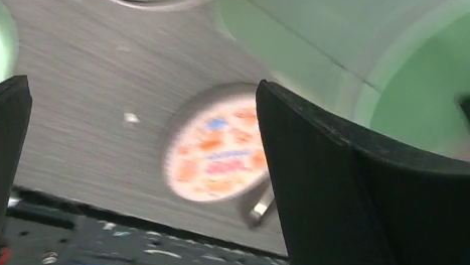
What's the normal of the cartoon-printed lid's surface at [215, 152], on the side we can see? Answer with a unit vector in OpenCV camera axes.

(0.47, 0.62, -0.63)

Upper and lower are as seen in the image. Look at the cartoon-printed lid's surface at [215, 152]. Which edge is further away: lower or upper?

the lower edge

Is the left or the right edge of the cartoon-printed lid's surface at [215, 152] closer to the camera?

the left edge

